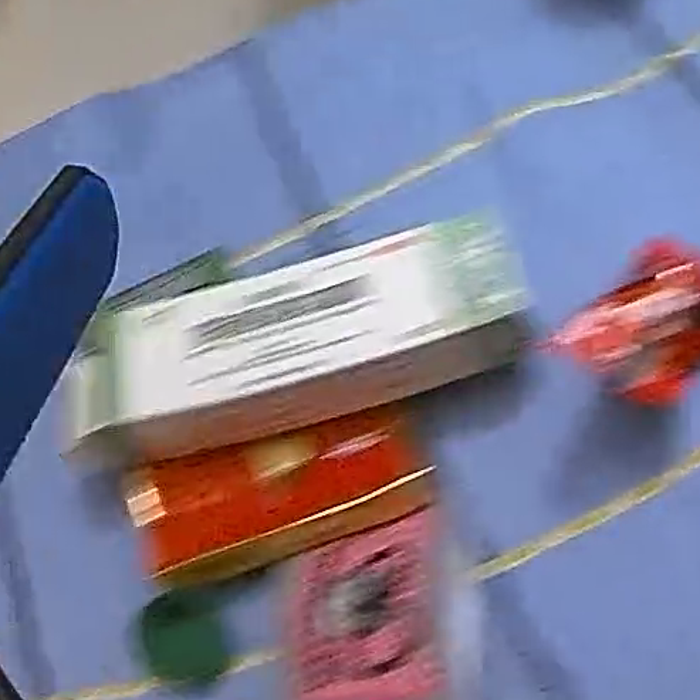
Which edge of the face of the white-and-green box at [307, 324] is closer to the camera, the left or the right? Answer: The right edge
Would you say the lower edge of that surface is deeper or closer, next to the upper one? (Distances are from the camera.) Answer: Closer
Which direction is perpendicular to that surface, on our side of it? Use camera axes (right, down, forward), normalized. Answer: (-0.31, -0.43, -0.84)
